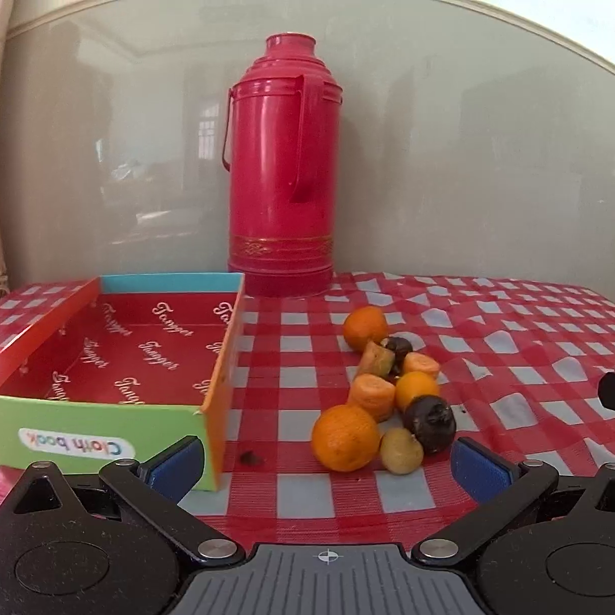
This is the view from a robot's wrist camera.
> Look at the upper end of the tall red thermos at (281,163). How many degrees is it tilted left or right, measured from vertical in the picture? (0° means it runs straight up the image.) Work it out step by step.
Ends: upper (288,33); lower (278,297)
Result: 2 deg right
